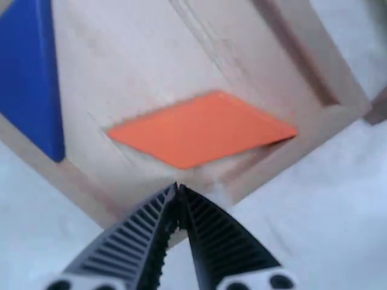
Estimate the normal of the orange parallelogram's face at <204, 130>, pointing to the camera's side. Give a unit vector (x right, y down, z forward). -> x=-0.03, y=0.35, z=-0.94
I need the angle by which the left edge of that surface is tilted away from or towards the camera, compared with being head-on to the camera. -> 0°
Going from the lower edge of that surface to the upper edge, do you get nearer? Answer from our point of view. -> yes
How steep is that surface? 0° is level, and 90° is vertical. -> 0°
